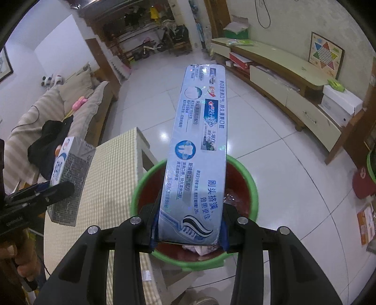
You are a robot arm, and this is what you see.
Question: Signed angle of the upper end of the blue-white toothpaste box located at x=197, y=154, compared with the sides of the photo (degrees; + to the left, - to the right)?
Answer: -6

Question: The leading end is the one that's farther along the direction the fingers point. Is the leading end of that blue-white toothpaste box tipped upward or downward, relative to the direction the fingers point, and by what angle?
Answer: 58 degrees upward.

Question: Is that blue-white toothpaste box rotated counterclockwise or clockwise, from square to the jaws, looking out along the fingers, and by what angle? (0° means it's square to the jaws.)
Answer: 8 degrees clockwise.

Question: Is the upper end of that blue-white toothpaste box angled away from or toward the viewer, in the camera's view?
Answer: Away from the viewer.

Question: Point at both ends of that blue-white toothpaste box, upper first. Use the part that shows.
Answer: x=205, y=63 and x=187, y=245

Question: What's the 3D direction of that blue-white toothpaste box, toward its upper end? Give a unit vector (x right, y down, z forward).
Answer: [0.12, -0.94, 0.32]

